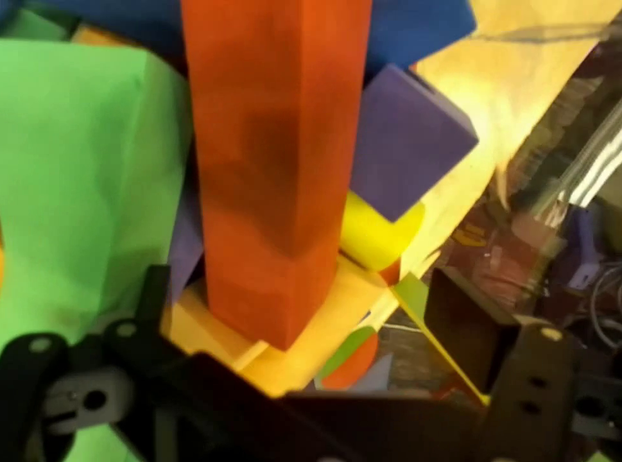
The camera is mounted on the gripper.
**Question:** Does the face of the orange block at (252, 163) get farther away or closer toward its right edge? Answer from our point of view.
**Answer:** closer

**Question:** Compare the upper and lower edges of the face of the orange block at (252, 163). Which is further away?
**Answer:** lower

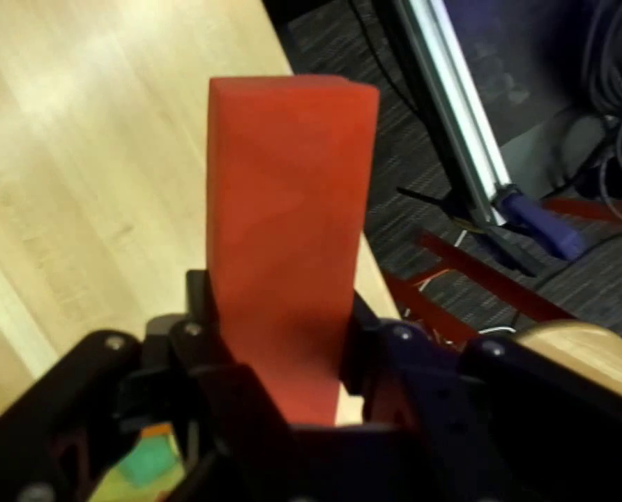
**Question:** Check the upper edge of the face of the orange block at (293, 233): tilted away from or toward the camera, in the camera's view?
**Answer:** toward

